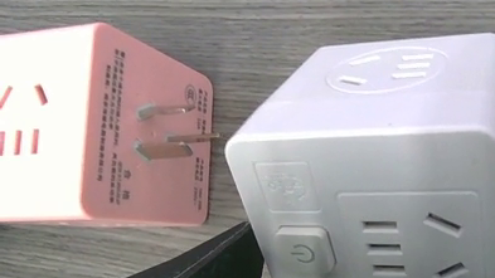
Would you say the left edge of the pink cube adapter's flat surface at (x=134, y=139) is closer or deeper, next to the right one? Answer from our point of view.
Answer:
closer
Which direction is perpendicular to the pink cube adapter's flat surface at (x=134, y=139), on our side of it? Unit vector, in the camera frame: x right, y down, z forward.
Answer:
[0.84, -0.06, -0.54]
